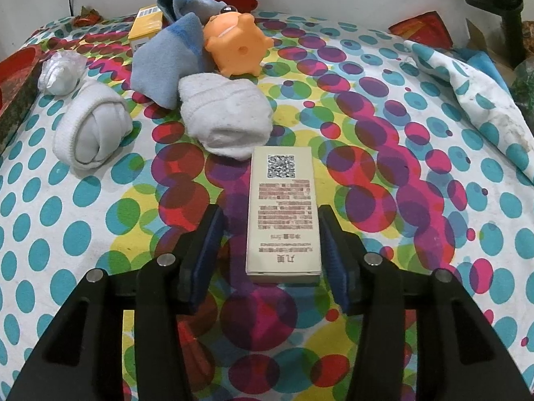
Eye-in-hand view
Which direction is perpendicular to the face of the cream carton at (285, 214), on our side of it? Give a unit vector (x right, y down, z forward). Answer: (-0.02, -0.38, -0.92)
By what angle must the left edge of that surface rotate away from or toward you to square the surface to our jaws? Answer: Turn it toward me by 1 deg
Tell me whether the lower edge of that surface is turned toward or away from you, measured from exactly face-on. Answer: Toward
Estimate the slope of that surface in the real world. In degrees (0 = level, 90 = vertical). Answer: 4 deg
